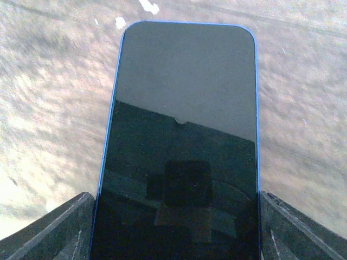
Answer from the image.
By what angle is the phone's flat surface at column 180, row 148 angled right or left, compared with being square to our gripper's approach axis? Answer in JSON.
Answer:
{"direction": "left", "degrees": 1}
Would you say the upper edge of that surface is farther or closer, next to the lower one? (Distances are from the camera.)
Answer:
farther
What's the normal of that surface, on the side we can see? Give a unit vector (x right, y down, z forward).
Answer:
(-0.02, -0.24, -0.97)
